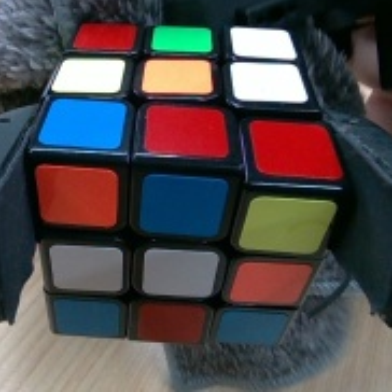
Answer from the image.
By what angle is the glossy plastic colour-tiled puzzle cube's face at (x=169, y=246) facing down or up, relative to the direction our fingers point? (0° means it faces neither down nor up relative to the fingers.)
14° down
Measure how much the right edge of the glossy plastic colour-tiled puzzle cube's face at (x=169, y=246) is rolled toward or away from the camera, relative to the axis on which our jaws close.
5° toward
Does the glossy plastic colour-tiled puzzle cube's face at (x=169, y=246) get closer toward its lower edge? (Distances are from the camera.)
no
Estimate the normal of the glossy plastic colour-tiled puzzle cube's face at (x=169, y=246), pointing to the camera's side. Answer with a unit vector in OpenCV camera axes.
(0.03, 0.62, -0.78)
